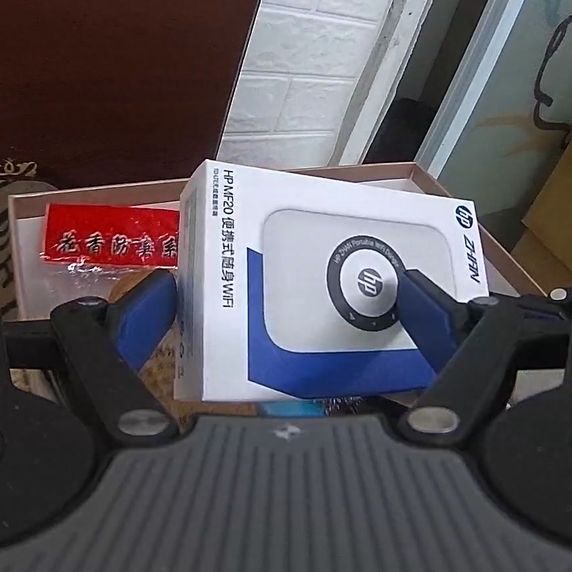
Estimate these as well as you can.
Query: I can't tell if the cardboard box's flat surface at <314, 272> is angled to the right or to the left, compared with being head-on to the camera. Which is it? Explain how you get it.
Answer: Normal (right, down, forward): [0.39, -0.23, -0.89]
Result: To the right
